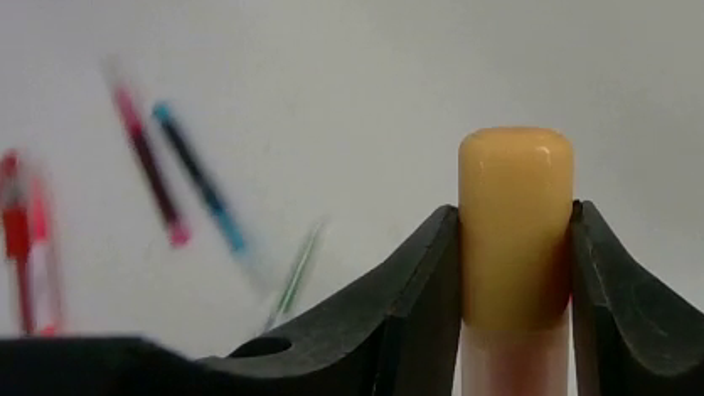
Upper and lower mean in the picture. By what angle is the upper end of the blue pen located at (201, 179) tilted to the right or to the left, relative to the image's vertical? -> left by 31 degrees
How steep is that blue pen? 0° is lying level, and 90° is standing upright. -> 1 degree
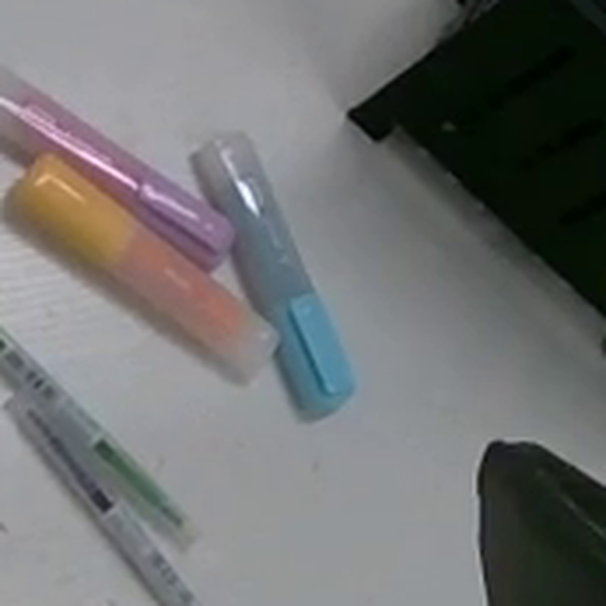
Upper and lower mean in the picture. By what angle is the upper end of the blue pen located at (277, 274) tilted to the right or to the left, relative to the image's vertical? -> left by 23 degrees
